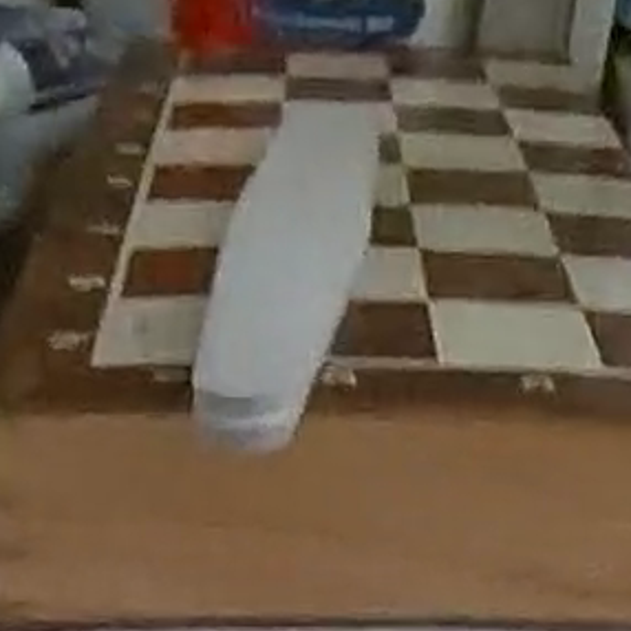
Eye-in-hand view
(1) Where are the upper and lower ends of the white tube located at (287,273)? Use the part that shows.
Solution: (341,101) and (237,446)
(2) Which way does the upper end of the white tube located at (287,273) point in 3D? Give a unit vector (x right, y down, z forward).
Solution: [0.08, -0.37, 0.93]
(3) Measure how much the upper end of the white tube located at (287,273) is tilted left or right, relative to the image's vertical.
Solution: right by 17 degrees
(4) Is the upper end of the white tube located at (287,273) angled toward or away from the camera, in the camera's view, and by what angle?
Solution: away by 71 degrees
